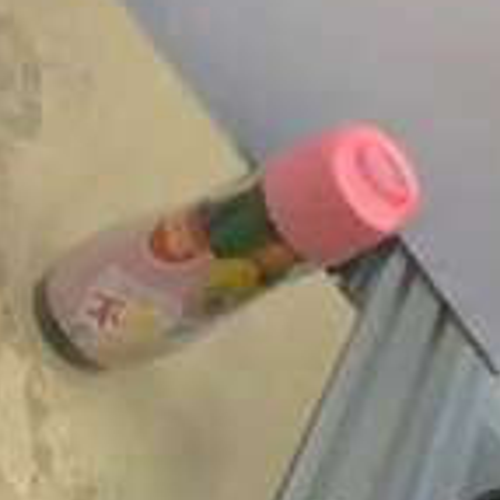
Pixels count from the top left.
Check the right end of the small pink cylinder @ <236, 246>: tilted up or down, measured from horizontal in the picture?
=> Up
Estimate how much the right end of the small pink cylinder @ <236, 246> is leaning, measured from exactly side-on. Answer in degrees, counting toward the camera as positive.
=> 29
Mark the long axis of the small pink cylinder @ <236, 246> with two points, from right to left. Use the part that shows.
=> <408, 161> and <47, 340>
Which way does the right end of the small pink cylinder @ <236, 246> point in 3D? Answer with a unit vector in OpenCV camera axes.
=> (0.78, -0.42, -0.47)
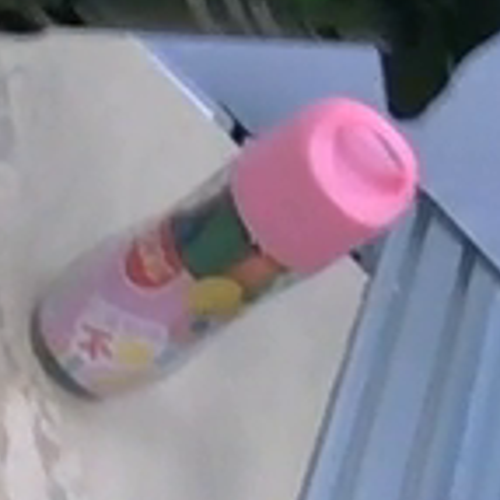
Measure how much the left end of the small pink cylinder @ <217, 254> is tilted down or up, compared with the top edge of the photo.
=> Down by 33 degrees
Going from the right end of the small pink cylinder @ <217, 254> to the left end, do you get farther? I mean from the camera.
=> Yep
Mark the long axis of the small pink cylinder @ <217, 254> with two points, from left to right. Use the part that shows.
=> <44, 366> and <403, 134>
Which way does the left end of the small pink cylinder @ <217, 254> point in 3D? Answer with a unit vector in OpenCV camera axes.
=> (-0.72, 0.46, 0.51)
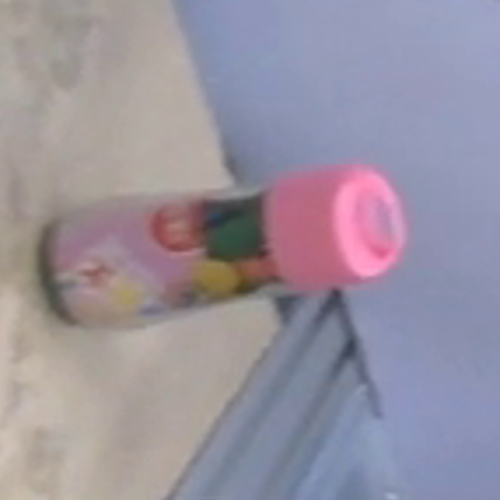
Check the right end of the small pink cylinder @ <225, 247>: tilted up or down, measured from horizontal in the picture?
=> Up
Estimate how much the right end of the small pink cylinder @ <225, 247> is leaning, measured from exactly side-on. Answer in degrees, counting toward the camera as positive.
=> 26
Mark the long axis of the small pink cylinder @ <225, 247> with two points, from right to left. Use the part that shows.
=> <404, 215> and <43, 280>
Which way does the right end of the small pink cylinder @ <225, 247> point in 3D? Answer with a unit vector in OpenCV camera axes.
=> (0.90, -0.16, -0.41)
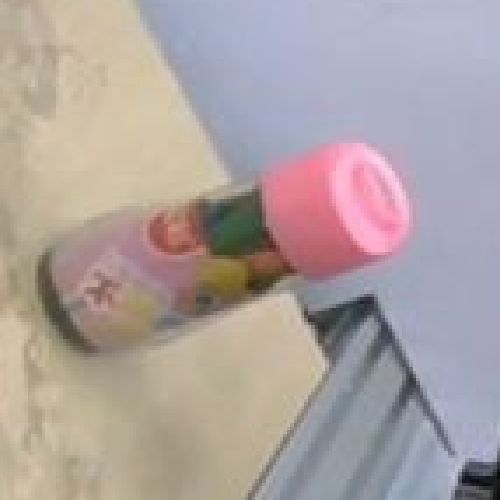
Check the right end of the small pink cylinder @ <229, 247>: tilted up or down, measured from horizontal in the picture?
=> Up
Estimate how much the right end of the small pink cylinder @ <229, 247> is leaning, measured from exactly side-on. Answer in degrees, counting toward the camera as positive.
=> 27
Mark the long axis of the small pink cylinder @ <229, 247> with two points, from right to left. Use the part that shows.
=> <403, 188> and <46, 310>
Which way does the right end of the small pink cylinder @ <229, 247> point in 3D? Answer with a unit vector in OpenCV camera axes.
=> (0.84, -0.32, -0.44)
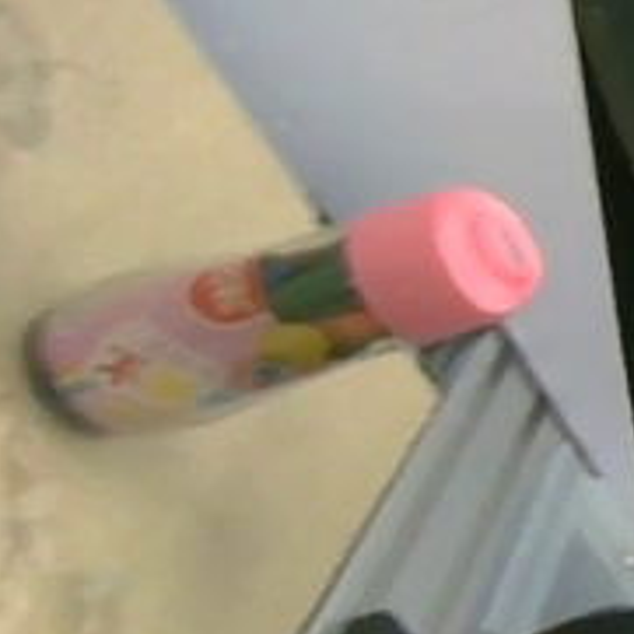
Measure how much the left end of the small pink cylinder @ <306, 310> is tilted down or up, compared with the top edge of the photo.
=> Down by 17 degrees
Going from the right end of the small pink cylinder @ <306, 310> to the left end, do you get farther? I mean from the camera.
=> Yep
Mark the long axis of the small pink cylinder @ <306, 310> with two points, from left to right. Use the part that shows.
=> <37, 390> and <533, 241>
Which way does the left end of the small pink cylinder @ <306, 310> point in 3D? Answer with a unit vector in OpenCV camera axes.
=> (-0.83, 0.32, 0.46)
